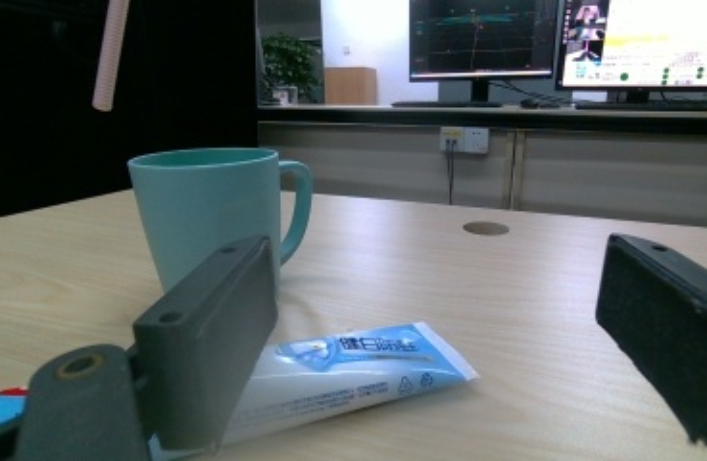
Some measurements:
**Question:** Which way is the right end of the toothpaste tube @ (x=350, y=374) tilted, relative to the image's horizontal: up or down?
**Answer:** Up.

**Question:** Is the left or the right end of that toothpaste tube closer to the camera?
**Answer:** Left.

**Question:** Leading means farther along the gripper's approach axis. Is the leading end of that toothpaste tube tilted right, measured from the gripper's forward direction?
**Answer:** Yes.

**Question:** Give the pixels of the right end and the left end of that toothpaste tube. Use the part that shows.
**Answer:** (x=469, y=346) and (x=219, y=404)

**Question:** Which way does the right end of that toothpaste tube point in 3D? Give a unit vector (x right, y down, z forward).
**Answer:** x=0.92, y=-0.05, z=0.39

